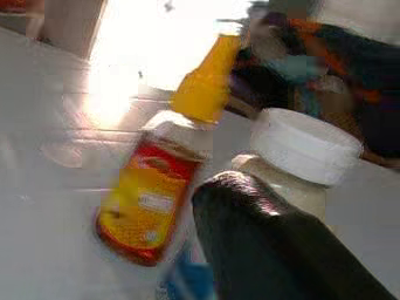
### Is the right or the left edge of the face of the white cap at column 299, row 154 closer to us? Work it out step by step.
Normal (right, down, forward): [-0.63, -0.04, -0.78]
Result: Right.

